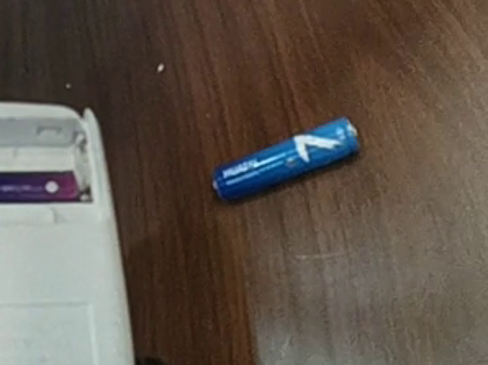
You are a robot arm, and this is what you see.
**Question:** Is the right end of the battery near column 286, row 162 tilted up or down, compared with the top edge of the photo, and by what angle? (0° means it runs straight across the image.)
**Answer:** Up by 23 degrees

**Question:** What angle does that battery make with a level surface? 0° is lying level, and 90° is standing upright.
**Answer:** 1 degree

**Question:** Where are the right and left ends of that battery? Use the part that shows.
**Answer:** column 356, row 131 and column 214, row 190

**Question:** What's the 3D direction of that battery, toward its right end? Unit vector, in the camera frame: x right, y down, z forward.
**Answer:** x=0.92, y=-0.34, z=-0.20

